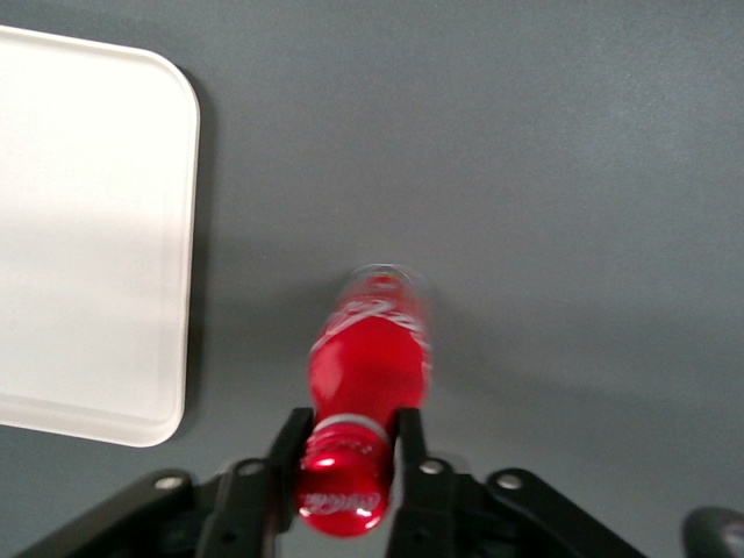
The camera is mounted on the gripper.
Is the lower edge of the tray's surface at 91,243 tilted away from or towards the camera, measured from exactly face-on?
away from the camera

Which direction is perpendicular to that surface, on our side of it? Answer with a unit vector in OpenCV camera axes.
[-0.06, 0.24, -0.97]

